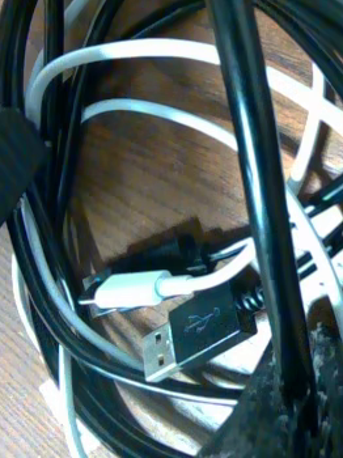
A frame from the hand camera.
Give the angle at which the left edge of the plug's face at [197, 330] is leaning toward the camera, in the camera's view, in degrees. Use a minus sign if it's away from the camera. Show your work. Normal (right, down, forward): x=-0.67, y=-0.19, z=-0.72
Result: -39
